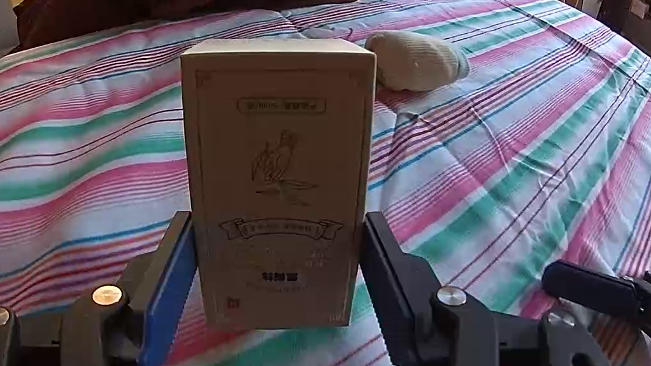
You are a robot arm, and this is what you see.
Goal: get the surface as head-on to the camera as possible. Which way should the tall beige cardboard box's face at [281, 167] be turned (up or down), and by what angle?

Turn it 24° up.

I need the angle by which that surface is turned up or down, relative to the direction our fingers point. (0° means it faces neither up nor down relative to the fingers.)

1° down.

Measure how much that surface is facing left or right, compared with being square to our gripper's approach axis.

2° left.

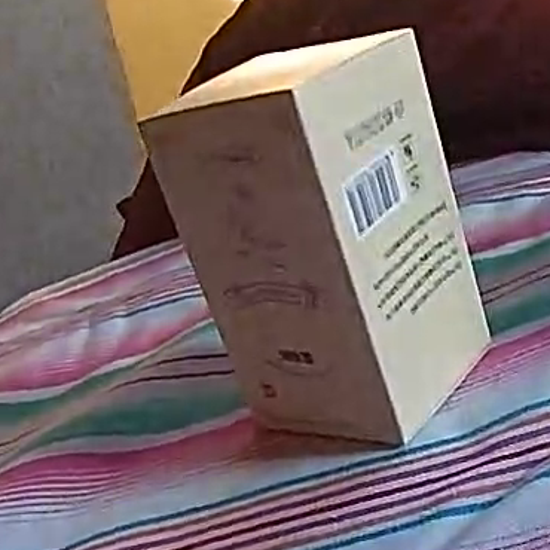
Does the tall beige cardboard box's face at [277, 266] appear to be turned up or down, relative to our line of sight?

Down.

